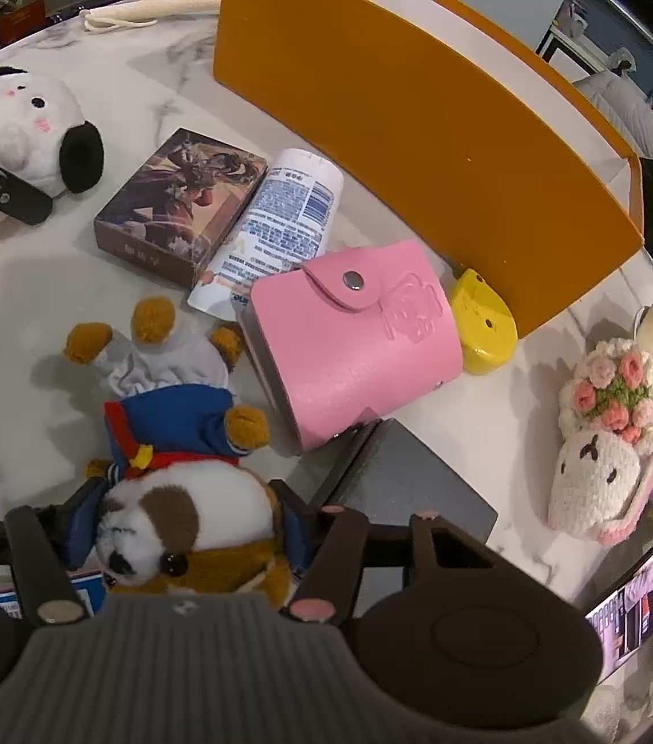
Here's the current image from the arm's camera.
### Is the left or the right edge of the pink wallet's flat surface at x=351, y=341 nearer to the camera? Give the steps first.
Normal (right, down, forward): (0.42, -0.15, -0.90)
Result: the left edge

